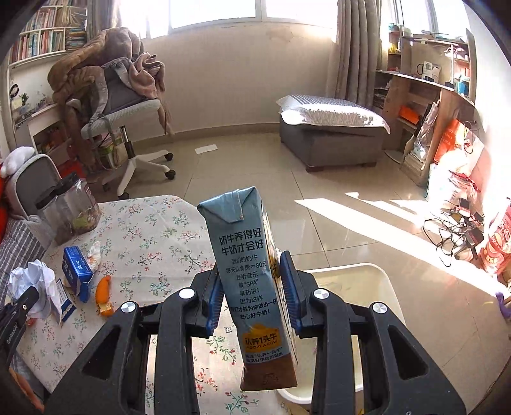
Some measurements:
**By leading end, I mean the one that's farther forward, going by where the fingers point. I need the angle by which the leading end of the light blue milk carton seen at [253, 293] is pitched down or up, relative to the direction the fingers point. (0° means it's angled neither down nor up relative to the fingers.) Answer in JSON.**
{"direction": "up", "degrees": 66}

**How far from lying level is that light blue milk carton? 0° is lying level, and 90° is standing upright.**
41 degrees.

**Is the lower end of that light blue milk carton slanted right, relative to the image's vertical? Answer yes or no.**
Yes.

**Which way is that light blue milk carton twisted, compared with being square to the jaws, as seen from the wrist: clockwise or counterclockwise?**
Counterclockwise.

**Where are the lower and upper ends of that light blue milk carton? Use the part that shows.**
[278, 391] and [231, 190]

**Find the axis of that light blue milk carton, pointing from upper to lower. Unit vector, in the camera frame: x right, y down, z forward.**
[0.21, 0.96, -0.16]

